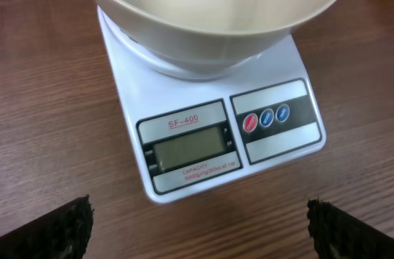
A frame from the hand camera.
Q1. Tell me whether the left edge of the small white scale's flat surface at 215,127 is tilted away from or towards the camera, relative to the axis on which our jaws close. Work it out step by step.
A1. Normal (right, down, forward): [0.13, -0.12, -0.98]
Line between the fingertips: [1.00, 0.01, -0.04]
Result: towards

